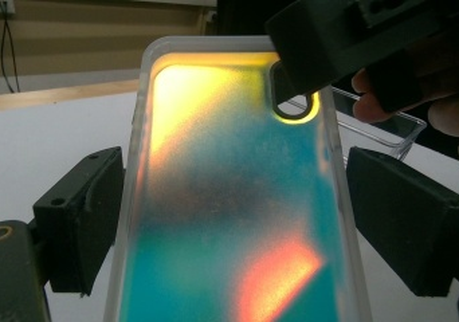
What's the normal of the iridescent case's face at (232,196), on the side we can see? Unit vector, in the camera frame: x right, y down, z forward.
x=0.04, y=-0.34, z=-0.94
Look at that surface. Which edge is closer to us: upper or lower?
lower
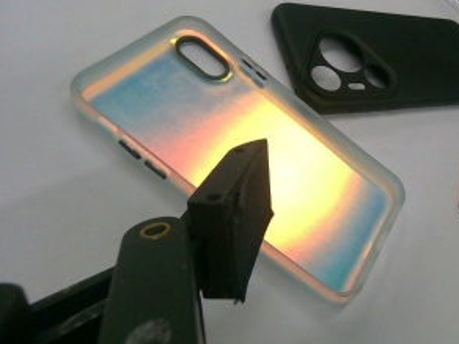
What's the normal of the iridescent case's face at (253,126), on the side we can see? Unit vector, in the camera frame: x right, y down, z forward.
x=0.13, y=-0.40, z=-0.91
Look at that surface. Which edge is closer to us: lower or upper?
lower
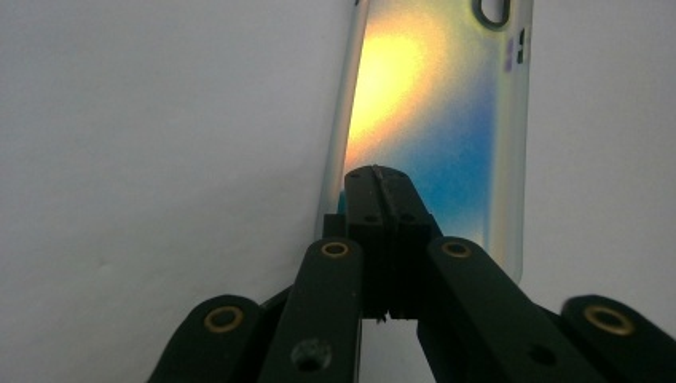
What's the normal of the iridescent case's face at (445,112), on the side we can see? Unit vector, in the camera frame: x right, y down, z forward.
x=0.32, y=-0.18, z=-0.93
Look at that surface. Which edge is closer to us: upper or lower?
lower
